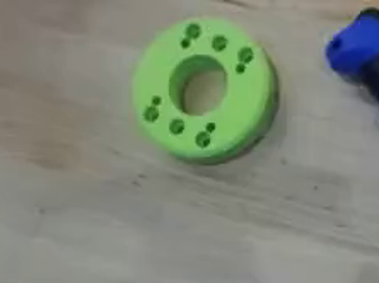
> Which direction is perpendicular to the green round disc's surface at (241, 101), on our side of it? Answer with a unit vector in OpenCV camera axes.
(-0.36, -0.30, -0.89)
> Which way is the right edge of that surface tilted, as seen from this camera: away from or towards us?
towards us
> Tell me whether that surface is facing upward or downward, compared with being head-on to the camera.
upward
